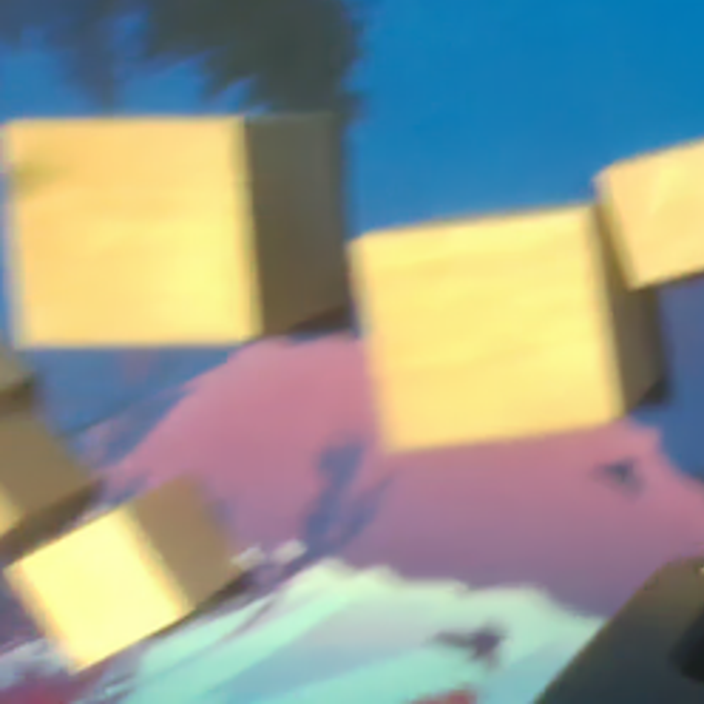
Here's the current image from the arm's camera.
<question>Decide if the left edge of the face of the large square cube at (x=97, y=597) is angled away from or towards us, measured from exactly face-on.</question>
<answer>away</answer>
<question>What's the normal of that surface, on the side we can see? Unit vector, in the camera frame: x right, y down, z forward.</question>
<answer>x=-0.40, y=0.20, z=-0.90</answer>
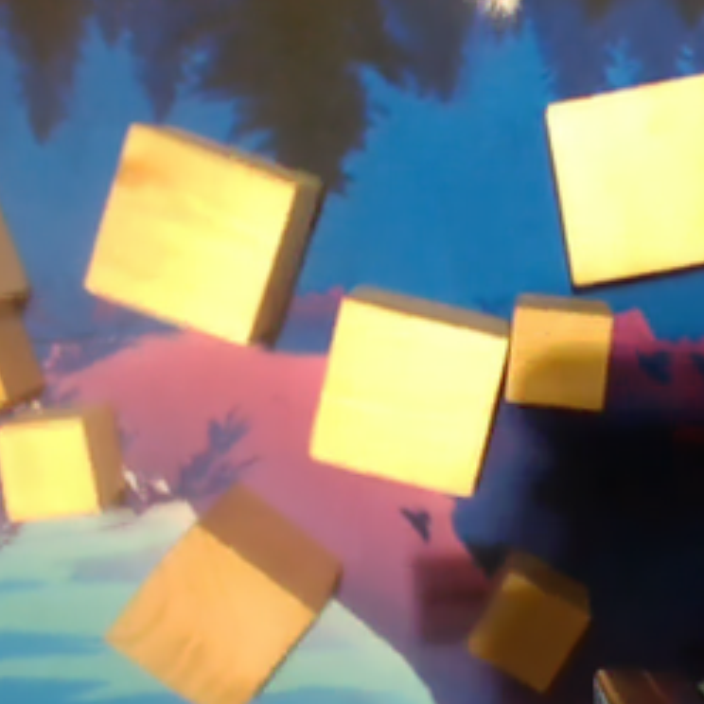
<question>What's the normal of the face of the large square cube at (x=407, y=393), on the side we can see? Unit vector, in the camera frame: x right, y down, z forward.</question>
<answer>x=-0.12, y=0.15, z=-0.98</answer>
